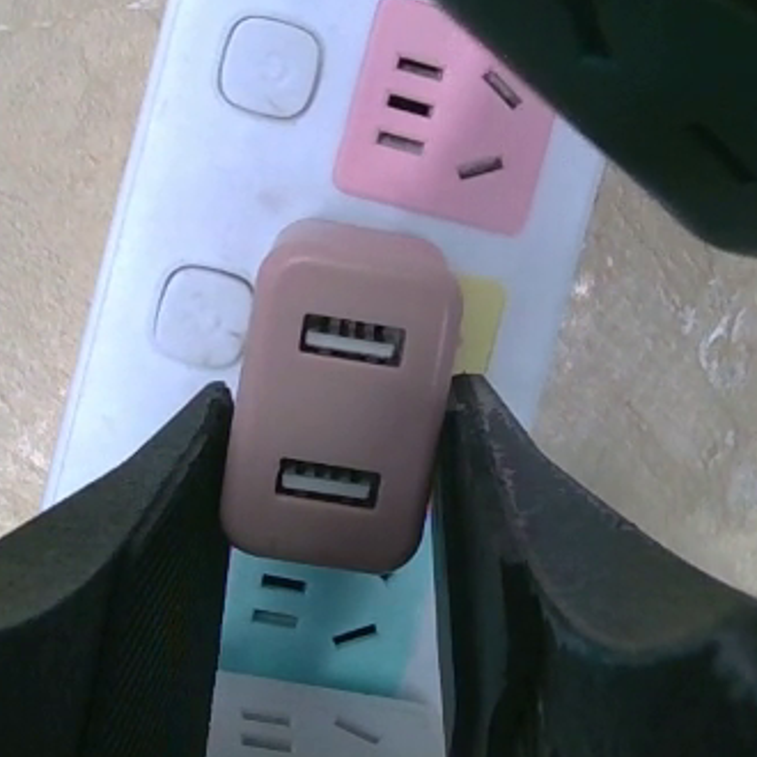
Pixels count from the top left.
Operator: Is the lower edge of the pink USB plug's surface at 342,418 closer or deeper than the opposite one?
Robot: Deeper
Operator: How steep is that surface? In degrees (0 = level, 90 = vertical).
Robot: 6 degrees
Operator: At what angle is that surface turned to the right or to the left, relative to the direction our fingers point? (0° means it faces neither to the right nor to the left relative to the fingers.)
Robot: 3 degrees right
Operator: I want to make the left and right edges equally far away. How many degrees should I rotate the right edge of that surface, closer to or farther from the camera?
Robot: 0 degrees
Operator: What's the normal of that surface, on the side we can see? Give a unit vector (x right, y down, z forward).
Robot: (0.03, 0.26, -0.96)
